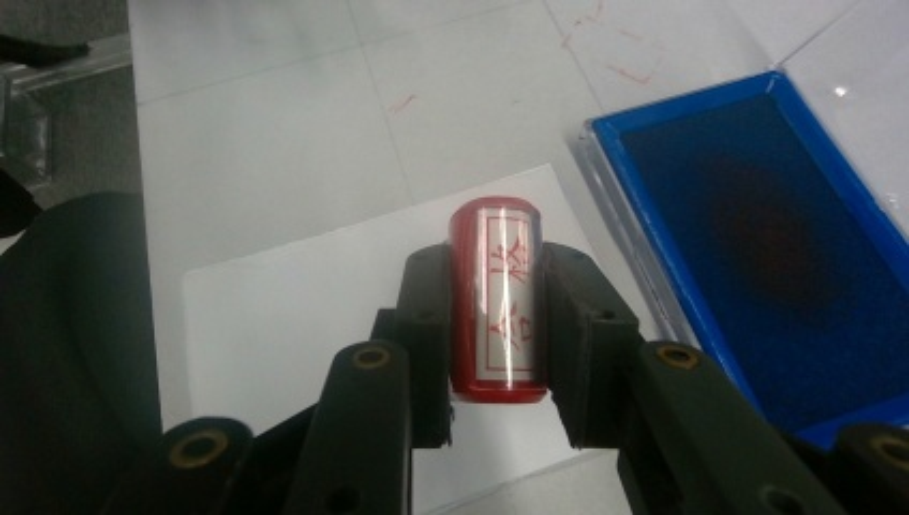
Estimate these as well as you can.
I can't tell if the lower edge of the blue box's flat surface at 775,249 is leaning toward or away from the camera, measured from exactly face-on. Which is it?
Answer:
Toward
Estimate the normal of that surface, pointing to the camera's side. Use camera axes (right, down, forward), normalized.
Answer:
x=-0.03, y=-0.35, z=-0.93
